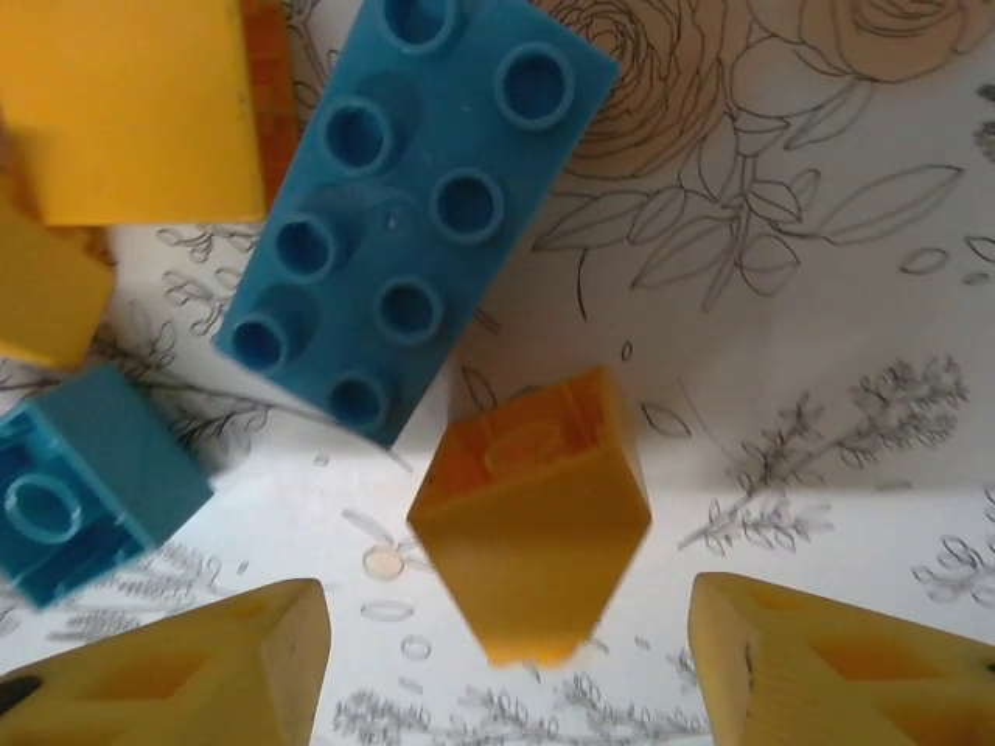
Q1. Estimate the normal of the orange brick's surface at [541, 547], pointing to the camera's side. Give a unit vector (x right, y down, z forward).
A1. (-0.11, 0.34, -0.93)

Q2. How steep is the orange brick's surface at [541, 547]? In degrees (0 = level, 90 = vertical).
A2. 0 degrees.

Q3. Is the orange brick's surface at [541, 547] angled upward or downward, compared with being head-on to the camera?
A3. Downward.

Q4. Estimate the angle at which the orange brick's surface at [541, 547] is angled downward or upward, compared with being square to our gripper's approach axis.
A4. 5 degrees upward.

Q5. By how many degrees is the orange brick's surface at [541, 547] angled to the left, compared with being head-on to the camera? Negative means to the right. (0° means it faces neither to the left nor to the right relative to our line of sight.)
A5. 4

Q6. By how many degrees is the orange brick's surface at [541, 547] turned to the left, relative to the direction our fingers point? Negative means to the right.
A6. 6

